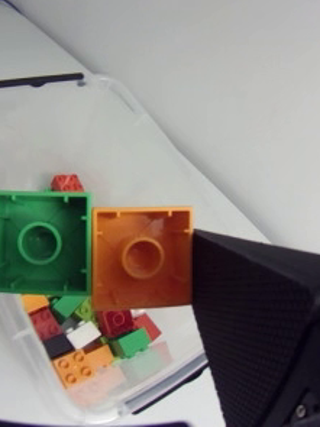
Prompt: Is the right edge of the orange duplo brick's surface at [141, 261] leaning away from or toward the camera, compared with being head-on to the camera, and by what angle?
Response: 7 deg away from the camera.

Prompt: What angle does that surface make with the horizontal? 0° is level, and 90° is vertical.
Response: 36 deg.

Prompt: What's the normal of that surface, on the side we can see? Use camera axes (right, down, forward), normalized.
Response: (0.17, -0.02, -0.99)

